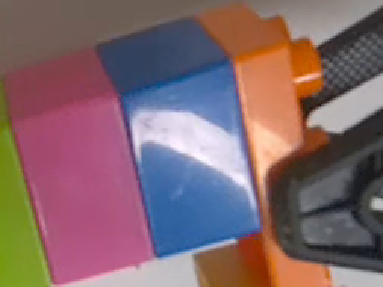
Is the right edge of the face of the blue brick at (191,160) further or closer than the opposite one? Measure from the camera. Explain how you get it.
Normal (right, down, forward): (0.38, 0.23, -0.90)
Result: Further.
